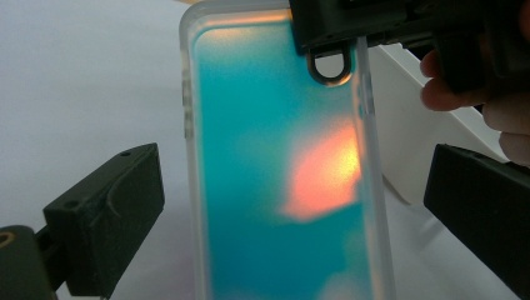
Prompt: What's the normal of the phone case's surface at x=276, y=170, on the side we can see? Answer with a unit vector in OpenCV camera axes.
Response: (0.06, -0.02, -1.00)

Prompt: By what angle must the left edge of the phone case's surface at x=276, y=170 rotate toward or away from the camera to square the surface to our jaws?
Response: turn it 3 deg away from the camera

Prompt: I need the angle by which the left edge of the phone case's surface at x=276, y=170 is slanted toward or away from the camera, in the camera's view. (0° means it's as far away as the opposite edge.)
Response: 6 deg toward the camera

